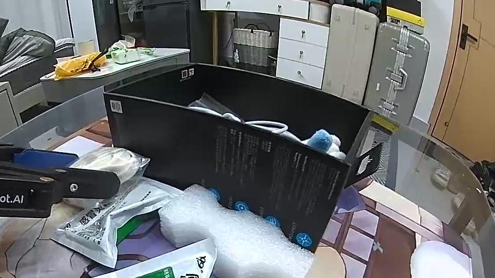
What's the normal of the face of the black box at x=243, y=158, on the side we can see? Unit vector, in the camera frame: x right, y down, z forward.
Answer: x=-0.49, y=0.32, z=-0.81
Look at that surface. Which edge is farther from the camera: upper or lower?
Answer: Lower.
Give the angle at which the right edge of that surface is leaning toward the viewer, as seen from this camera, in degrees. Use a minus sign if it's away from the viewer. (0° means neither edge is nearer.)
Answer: 33
